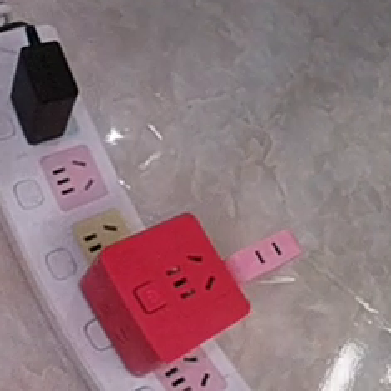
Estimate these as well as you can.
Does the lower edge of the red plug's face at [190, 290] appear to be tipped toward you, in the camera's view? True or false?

true

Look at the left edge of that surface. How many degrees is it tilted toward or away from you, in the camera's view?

20° toward

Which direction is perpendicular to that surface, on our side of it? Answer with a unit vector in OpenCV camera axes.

[0.35, -0.38, -0.85]

